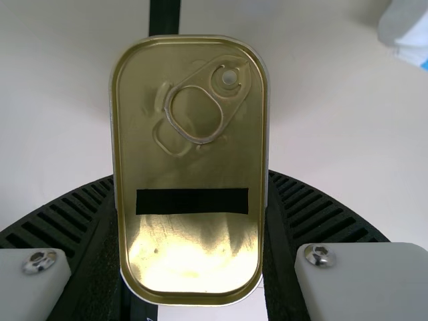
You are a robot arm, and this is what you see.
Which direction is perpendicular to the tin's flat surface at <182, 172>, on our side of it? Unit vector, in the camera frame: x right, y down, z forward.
x=-0.04, y=0.13, z=-0.99
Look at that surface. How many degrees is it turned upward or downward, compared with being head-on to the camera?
down by 10°
